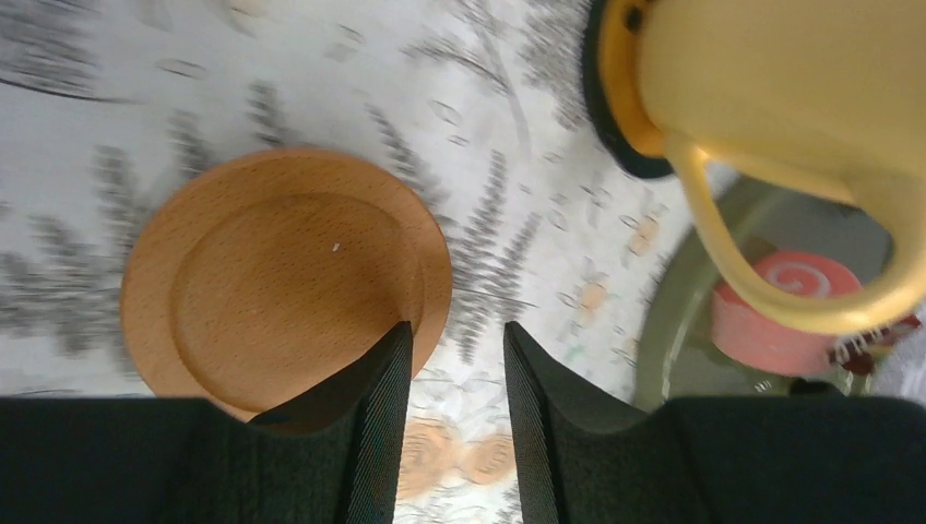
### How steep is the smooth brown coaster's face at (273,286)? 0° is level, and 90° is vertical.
1°.

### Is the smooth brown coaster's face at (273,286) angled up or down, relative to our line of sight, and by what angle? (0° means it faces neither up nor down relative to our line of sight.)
24° down.

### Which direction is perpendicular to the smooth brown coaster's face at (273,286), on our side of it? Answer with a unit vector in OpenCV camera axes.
[0.42, 0.36, -0.83]

